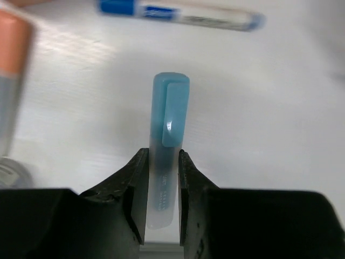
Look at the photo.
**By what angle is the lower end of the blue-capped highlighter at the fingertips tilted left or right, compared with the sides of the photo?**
left by 4 deg

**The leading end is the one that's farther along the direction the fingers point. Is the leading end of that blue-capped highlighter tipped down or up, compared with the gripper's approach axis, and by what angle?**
up by 59 deg

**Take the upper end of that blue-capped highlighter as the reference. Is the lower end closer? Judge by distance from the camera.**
no

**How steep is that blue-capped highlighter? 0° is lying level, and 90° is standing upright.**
6 deg

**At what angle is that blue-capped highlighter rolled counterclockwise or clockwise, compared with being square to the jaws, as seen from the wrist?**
clockwise by 5 deg

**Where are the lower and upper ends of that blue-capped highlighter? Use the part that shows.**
(159, 229) and (172, 72)

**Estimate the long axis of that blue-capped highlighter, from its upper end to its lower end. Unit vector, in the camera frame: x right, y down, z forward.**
[-0.08, 0.94, 0.33]

